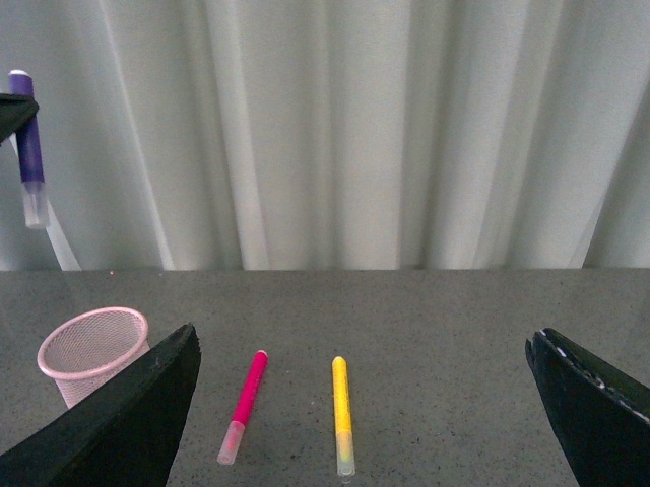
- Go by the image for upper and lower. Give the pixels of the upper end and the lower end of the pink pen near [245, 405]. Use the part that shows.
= [263, 351] and [224, 464]
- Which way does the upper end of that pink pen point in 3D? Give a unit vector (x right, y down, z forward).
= [0.12, -0.48, 0.87]
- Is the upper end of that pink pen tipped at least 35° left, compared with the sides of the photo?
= no
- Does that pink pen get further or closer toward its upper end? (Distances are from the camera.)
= further
